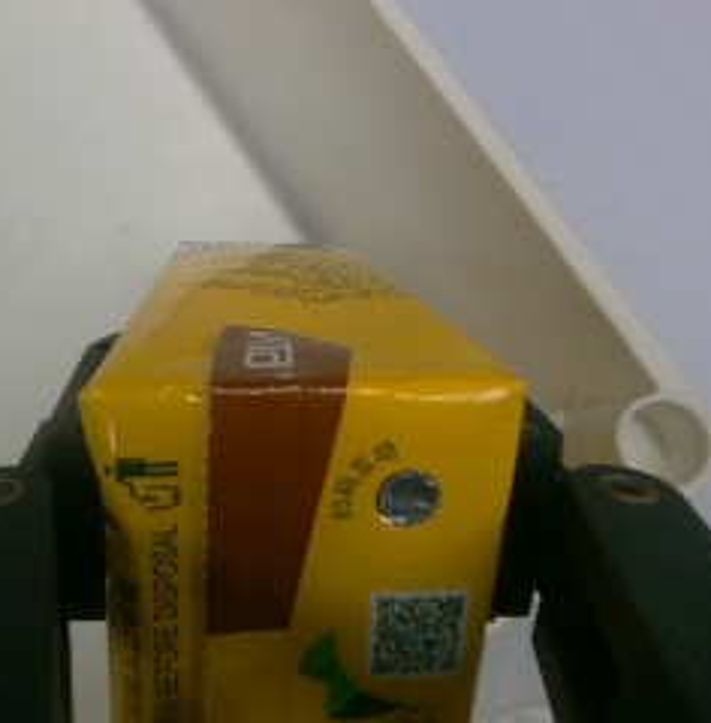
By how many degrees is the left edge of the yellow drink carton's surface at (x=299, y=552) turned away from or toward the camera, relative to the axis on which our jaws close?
0 deg

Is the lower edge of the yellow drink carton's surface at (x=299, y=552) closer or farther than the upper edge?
Farther

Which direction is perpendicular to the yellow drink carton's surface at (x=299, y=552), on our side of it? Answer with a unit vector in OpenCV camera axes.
(0.17, 0.25, -0.95)

